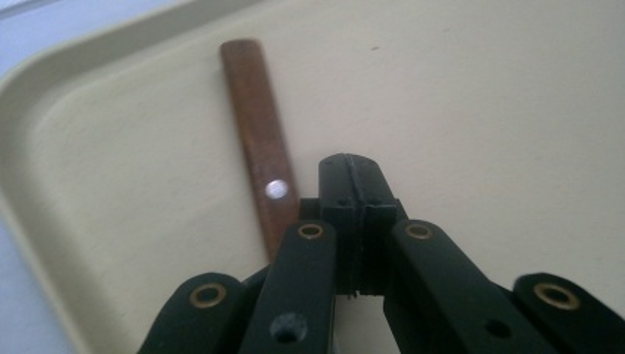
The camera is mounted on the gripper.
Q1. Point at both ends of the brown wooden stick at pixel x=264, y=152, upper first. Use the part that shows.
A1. x=239, y=39 and x=288, y=257

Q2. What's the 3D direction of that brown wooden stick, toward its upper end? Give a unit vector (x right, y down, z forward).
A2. (-0.24, -0.93, 0.26)

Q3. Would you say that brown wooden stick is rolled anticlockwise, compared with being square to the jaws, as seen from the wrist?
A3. Yes

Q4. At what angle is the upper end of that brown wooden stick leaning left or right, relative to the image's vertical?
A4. Left by 13°

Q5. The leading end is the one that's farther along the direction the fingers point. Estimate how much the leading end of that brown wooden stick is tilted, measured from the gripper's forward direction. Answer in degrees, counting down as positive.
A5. -57

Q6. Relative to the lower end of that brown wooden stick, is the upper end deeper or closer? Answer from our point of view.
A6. Deeper

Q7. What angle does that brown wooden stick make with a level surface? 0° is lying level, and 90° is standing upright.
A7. 3°

